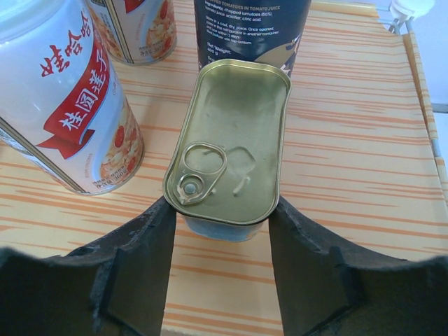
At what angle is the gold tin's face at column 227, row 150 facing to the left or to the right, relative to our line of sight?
0 degrees
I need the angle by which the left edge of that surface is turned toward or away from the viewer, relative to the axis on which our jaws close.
1 degree away
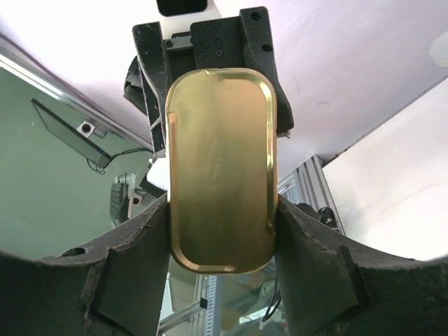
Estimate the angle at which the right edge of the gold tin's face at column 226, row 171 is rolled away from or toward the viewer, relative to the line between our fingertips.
2 degrees toward
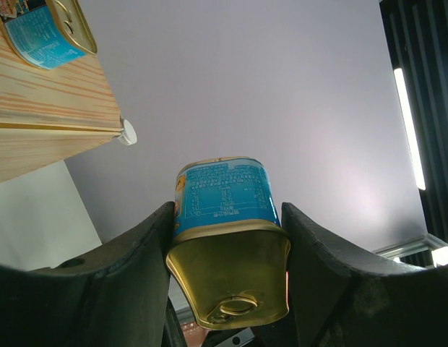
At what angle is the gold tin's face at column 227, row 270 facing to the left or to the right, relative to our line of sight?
7 degrees right
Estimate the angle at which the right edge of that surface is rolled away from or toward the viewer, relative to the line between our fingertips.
4 degrees away
